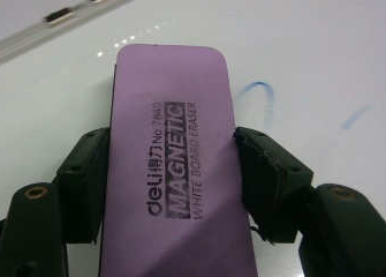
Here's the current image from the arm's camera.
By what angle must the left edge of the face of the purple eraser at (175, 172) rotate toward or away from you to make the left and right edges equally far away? turn it away from me by 10°
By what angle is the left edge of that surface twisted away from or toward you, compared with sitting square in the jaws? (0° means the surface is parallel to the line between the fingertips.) toward me by 4°
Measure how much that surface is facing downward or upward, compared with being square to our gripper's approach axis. upward by 41°
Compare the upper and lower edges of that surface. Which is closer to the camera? the lower edge
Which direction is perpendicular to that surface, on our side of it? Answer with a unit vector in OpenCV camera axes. [0.22, -0.39, -0.89]
